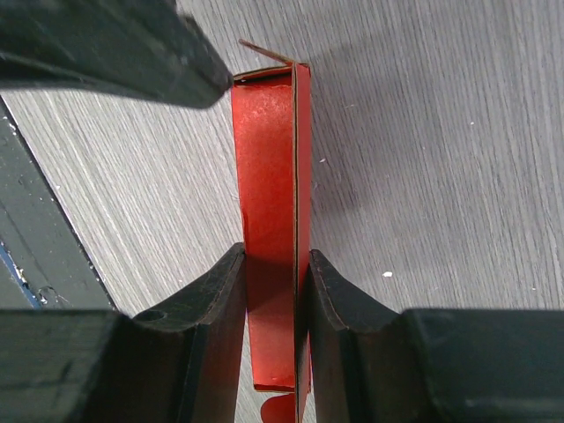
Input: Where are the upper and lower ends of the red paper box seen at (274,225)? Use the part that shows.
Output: (269,41) and (280,416)
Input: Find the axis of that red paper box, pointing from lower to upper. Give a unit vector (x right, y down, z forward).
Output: x=-0.02, y=-0.94, z=-0.34
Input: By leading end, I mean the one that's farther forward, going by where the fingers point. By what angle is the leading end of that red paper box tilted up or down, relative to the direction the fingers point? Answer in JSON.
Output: {"direction": "up", "degrees": 60}
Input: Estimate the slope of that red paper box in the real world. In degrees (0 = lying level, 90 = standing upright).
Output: 0°
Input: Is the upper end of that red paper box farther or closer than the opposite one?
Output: Closer
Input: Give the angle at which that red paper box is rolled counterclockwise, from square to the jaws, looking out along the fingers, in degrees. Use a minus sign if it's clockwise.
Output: 2
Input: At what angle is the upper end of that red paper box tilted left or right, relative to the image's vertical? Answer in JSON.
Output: {"direction": "left", "degrees": 2}
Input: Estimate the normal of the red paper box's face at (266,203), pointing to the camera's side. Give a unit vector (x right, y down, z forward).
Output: x=-0.20, y=0.35, z=-0.92
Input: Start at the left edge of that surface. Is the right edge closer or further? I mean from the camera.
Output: Closer
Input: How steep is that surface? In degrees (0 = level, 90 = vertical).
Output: 4°
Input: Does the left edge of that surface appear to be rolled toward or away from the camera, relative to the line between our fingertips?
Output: Away
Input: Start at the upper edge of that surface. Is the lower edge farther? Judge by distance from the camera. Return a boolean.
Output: True
